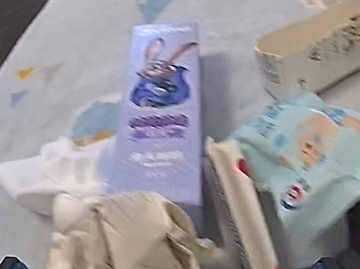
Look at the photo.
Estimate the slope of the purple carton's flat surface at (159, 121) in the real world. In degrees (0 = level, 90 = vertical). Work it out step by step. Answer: Normal (right, down, forward): (-0.11, -0.69, -0.71)
Up: (-0.22, -0.67, -0.71)
Result: 6°
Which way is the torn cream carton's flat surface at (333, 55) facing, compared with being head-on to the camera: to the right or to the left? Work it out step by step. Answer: Normal (right, down, forward): (0.39, 0.49, -0.78)
Result: to the right
